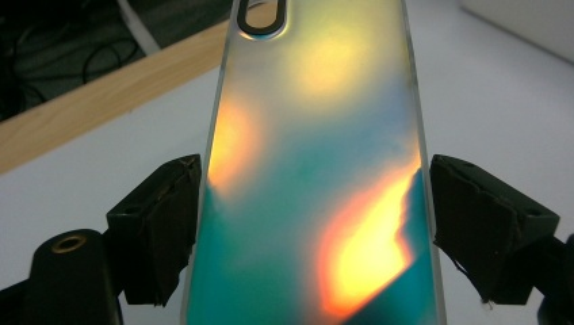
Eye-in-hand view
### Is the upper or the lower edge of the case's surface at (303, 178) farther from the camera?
upper

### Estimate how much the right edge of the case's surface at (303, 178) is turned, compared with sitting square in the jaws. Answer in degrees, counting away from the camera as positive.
-1

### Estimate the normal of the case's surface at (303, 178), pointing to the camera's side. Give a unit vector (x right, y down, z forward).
[-0.03, -0.32, -0.95]

